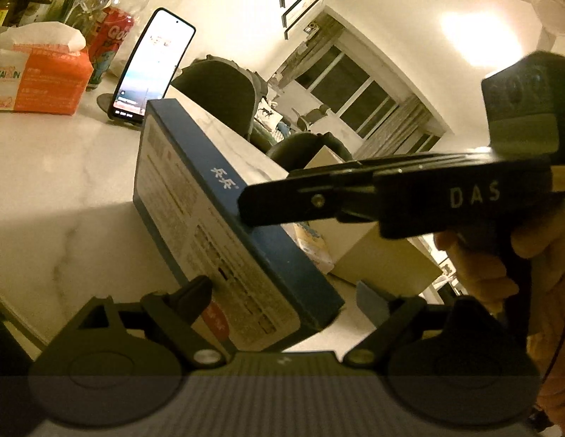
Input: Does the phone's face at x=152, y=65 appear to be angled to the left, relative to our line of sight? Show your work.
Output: Normal (right, down, forward): x=0.79, y=0.46, z=-0.41
Result: No.
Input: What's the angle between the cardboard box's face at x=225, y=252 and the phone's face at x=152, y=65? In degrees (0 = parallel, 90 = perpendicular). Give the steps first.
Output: Normal (right, down, forward): x=-0.64, y=0.23, z=-0.74
Other normal: x=0.79, y=0.46, z=-0.41
Result: 84 degrees.
